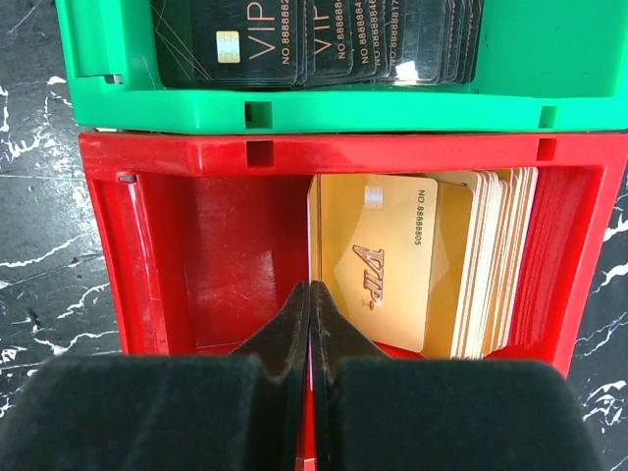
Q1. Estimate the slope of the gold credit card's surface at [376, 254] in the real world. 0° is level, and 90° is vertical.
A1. 32 degrees

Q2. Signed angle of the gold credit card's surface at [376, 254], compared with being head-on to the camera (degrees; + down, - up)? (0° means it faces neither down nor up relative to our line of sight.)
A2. 22

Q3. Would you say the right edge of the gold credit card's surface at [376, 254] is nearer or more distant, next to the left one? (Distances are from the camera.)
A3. Nearer

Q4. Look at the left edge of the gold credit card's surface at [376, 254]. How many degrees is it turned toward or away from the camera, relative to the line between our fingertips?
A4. Away from the camera by 20 degrees

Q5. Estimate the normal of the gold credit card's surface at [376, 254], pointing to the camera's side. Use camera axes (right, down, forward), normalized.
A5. [-0.34, 0.33, -0.88]

